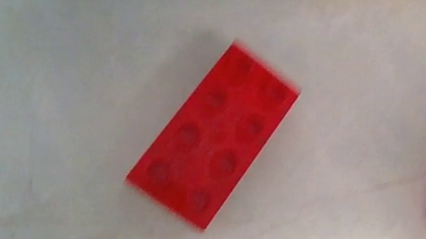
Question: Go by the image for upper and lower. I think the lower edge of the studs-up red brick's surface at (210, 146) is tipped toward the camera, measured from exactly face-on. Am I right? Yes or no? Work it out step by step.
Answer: Normal (right, down, forward): x=0.13, y=-0.20, z=-0.97
Result: Yes.

